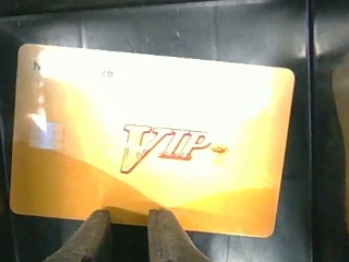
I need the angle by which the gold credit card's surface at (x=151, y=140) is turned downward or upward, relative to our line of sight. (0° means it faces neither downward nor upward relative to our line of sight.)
Down by 6°.
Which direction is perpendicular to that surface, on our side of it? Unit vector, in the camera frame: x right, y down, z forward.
x=0.03, y=0.09, z=-1.00
